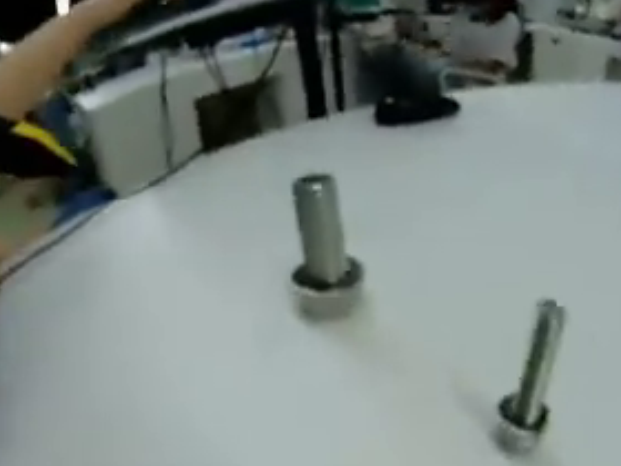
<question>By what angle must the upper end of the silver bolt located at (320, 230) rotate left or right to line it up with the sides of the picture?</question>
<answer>turn it 9° right</answer>
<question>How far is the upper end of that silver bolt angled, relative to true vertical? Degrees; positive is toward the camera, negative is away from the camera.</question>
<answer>-1</answer>
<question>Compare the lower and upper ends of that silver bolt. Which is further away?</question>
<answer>the lower end</answer>
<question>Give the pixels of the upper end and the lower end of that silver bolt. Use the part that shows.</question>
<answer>(311, 174) and (329, 286)</answer>
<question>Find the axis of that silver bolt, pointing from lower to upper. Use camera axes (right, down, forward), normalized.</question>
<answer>x=-0.15, y=-0.88, z=-0.45</answer>
